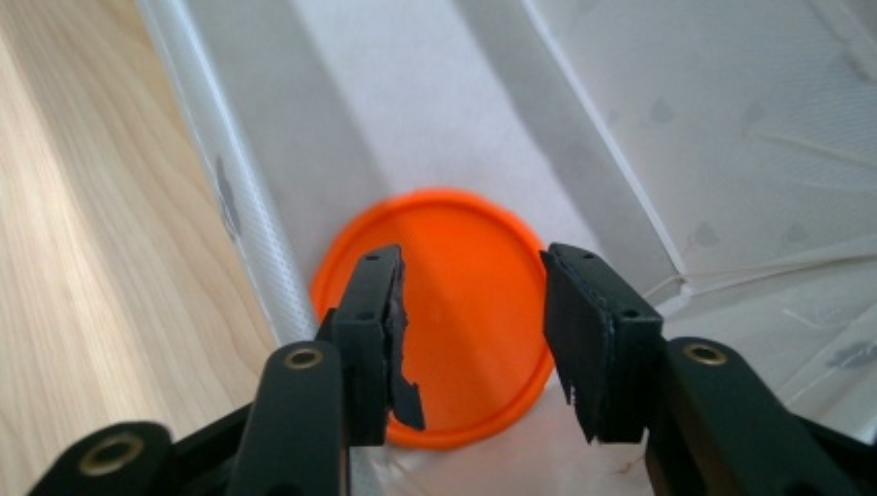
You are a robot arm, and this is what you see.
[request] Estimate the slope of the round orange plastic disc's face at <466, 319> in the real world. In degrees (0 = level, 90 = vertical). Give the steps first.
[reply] Normal (right, down, forward): x=0.13, y=-0.27, z=-0.95
Up: x=0.22, y=-0.27, z=-0.94
Result: 5 degrees
